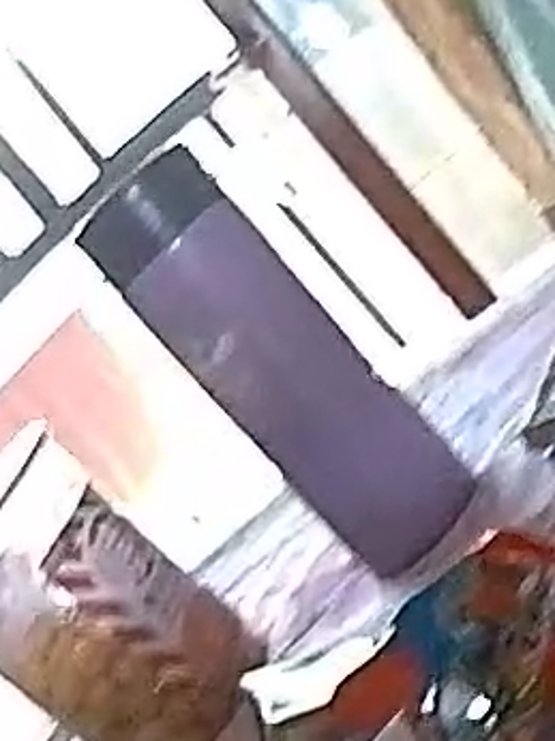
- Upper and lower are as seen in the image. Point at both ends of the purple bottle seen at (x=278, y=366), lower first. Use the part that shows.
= (x=436, y=547) and (x=127, y=182)
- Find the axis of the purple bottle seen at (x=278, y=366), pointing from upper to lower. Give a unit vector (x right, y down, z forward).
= (0.65, 0.74, 0.17)
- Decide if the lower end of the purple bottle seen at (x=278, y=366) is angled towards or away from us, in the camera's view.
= away
